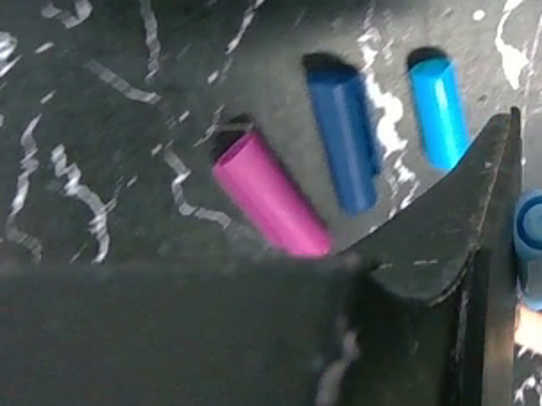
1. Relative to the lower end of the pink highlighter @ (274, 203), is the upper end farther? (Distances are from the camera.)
no
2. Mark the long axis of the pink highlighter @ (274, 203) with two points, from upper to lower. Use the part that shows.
(225, 148) and (322, 257)
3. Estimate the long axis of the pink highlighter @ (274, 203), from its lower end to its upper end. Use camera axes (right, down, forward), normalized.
[-0.57, -0.66, -0.49]
